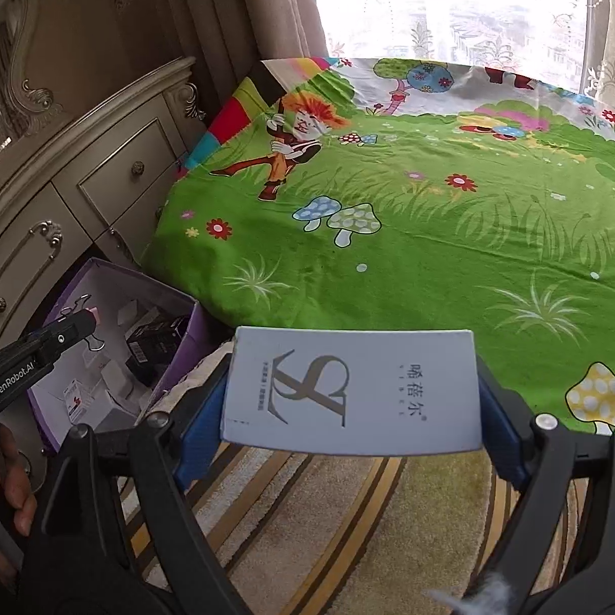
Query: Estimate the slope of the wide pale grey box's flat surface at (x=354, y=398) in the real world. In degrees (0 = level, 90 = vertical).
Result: 9°
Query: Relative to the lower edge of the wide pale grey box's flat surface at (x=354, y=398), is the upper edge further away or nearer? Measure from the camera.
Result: further away
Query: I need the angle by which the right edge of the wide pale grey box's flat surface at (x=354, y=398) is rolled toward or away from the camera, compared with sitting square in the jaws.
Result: toward the camera by 2°
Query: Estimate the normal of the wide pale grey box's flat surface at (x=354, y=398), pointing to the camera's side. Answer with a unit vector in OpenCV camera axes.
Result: [-0.16, -0.44, -0.88]
